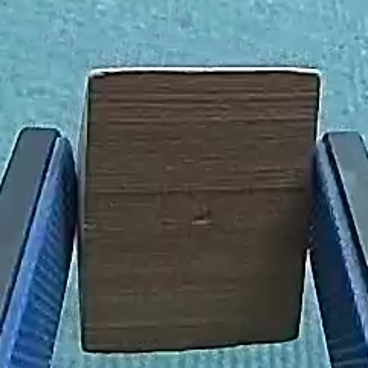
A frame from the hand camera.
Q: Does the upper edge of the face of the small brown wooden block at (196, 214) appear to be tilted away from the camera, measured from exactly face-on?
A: No
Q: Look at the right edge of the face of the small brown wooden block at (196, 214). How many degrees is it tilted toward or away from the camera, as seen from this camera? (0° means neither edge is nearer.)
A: Away from the camera by 6°
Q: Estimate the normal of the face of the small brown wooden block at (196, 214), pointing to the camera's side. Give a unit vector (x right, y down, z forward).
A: [0.08, 0.35, -0.93]
